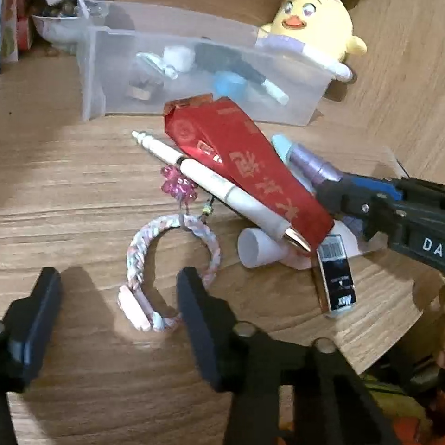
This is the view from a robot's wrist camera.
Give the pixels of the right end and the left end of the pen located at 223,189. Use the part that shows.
310,252 and 132,132
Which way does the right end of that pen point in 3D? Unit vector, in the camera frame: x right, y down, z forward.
x=0.74, y=0.55, z=-0.39
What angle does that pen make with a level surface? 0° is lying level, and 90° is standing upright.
11 deg.
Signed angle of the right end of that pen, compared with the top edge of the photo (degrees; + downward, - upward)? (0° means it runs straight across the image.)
34
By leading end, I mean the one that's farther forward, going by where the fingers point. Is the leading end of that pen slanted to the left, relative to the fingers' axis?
Yes.
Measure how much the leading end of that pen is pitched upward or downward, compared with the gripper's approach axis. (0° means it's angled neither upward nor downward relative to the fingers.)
Up by 22 deg.
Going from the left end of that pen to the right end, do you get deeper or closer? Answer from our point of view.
Closer.
